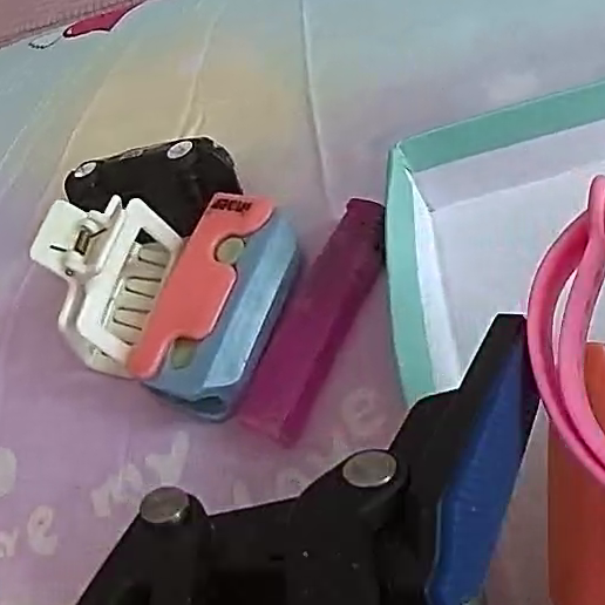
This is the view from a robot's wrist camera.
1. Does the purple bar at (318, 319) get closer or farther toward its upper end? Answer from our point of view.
Farther.
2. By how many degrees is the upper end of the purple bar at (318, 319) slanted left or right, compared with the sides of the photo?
Right by 28°.
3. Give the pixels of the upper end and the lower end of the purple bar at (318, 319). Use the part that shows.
(381, 205) and (260, 435)
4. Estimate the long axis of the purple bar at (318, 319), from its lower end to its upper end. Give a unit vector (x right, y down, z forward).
[0.49, -0.84, 0.24]
